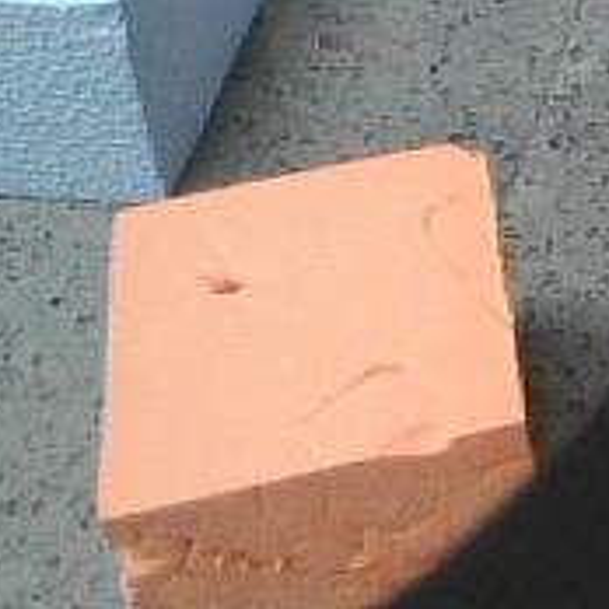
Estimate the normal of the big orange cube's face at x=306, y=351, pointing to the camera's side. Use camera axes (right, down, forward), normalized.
(-0.14, -0.60, -0.79)
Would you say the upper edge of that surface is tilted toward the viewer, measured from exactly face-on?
no
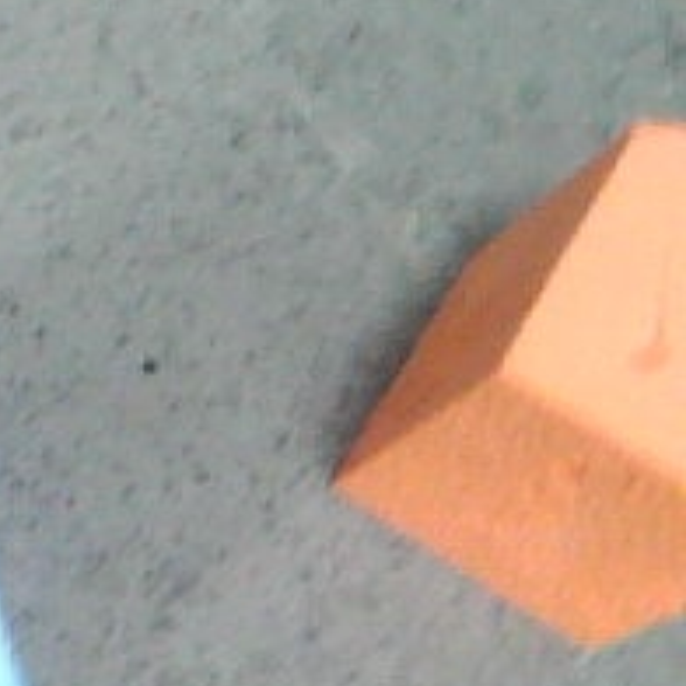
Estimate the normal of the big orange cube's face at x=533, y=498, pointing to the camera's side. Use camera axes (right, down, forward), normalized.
(-0.41, 0.73, -0.55)
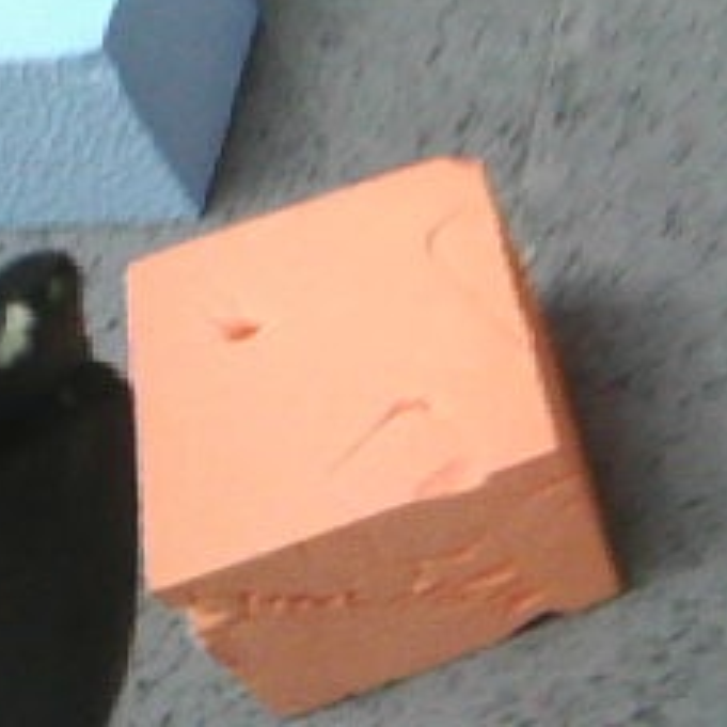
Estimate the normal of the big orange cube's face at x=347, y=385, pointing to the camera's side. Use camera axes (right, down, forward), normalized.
(-0.25, -0.50, -0.83)
